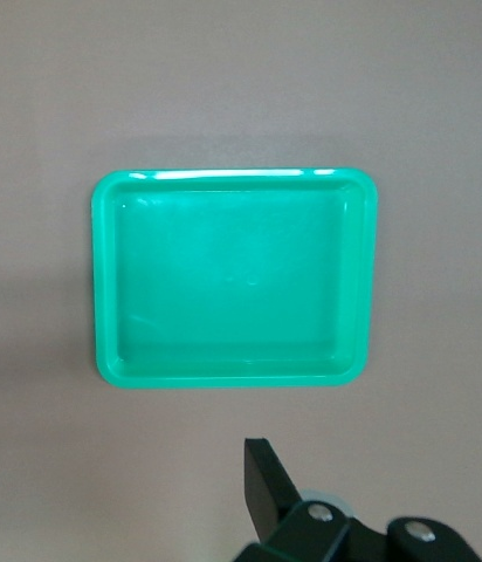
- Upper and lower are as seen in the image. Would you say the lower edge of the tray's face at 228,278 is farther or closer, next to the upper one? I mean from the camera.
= Farther
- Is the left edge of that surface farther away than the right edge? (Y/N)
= N
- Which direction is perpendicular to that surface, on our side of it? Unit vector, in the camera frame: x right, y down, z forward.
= [0.20, 0.16, -0.97]
